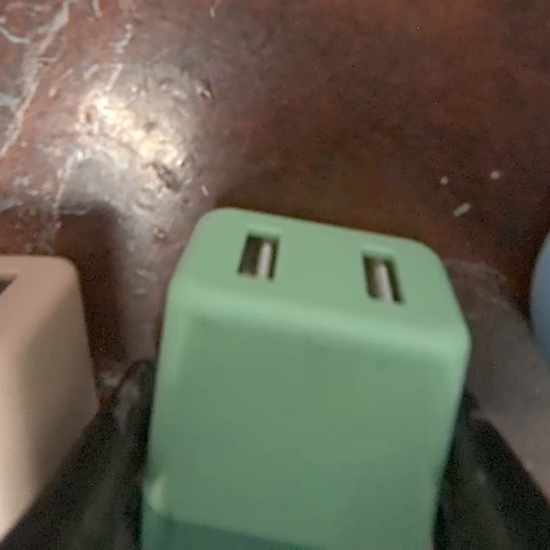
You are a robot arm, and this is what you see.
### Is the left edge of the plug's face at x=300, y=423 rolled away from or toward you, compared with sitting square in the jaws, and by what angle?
Away by 2 degrees.

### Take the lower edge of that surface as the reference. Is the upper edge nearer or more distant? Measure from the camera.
Nearer.

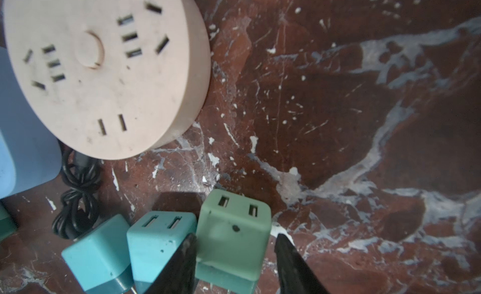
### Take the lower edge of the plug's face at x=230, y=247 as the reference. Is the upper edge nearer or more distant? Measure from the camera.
Nearer.

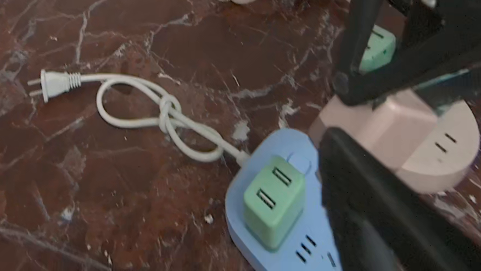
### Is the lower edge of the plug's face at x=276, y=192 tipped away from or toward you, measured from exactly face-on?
Toward.

